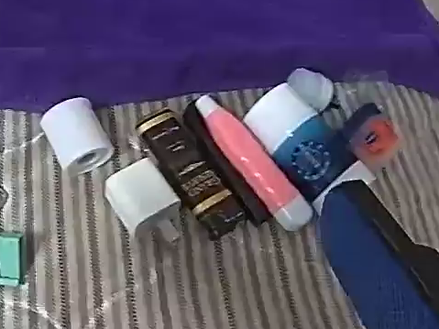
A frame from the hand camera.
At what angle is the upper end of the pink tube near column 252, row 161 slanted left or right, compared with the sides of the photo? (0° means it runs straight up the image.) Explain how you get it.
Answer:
Ends: upper column 199, row 96; lower column 303, row 225
Result: 39 degrees left
